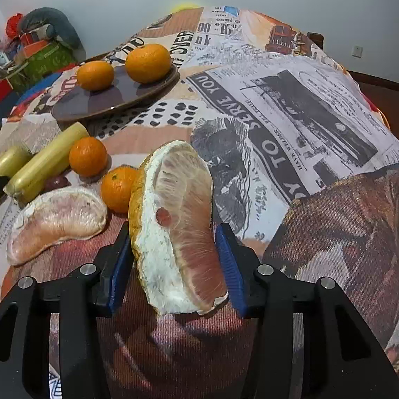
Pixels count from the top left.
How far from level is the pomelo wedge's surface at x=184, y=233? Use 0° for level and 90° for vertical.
45°
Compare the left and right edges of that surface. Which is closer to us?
left
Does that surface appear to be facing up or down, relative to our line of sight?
up
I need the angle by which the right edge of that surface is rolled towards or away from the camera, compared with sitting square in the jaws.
36° away
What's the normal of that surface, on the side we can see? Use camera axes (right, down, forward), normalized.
(0.66, -0.40, -0.63)
